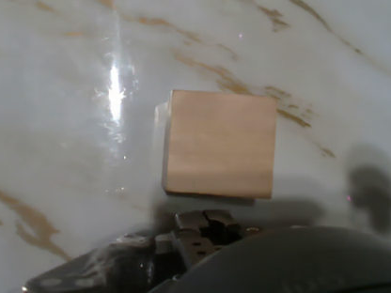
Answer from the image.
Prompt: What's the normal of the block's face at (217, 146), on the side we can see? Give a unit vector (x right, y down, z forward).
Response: x=0.19, y=0.00, z=-0.98

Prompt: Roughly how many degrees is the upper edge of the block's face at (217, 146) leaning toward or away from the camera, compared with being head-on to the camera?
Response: 0 deg

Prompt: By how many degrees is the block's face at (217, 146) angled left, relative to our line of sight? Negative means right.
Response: -14

